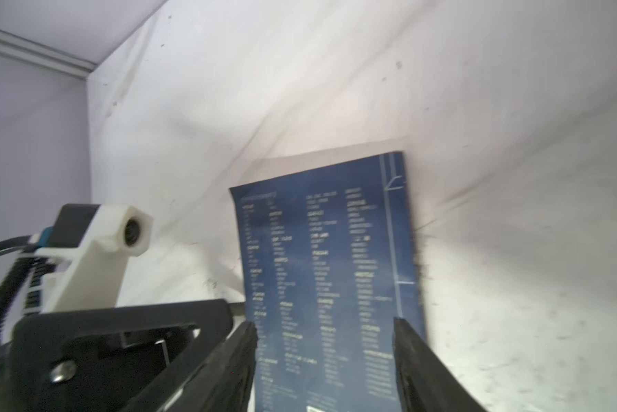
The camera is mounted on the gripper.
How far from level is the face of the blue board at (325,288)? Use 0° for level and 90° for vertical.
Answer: 6 degrees
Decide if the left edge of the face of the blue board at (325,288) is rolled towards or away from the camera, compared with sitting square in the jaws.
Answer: away
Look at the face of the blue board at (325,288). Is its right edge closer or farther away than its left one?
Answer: closer
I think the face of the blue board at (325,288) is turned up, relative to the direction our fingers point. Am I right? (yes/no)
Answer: yes
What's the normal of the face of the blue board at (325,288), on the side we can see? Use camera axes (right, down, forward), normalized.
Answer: x=-0.50, y=0.06, z=-0.86
